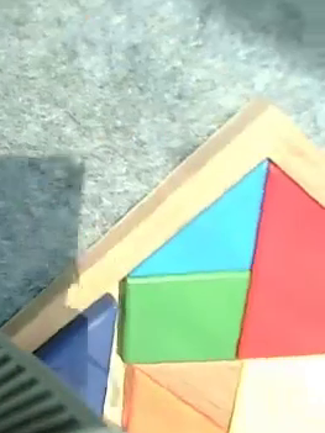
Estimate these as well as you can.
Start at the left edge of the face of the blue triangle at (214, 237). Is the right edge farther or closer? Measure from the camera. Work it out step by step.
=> Normal (right, down, forward): (0.25, 0.49, -0.84)
Result: farther
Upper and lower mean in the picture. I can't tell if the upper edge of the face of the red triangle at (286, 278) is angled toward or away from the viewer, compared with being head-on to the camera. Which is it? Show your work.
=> Normal (right, down, forward): (0.28, 0.49, -0.82)
Result: toward
